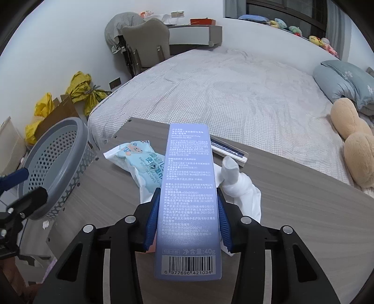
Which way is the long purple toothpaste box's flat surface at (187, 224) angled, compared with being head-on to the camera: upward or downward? upward
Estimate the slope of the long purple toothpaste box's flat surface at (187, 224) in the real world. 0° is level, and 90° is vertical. 5°
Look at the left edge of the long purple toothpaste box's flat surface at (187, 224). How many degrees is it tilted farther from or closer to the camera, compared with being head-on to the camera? 0°
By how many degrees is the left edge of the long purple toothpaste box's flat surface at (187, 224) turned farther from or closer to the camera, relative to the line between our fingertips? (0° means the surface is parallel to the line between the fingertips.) 0°
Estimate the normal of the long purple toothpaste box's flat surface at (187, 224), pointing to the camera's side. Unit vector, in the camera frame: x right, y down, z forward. x=0.00, y=-0.68, z=-0.73
